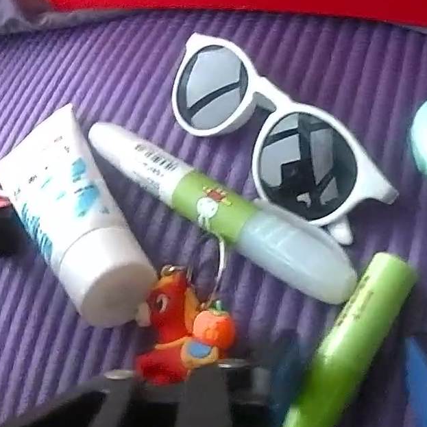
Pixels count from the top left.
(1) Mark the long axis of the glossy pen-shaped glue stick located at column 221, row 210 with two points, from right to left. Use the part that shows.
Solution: column 354, row 289 and column 91, row 129
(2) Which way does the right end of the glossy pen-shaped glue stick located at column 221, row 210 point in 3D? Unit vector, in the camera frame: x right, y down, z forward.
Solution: (0.73, 0.44, -0.52)
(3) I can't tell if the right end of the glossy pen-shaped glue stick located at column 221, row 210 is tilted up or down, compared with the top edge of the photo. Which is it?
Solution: down
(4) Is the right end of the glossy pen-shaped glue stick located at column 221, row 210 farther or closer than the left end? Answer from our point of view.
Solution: closer
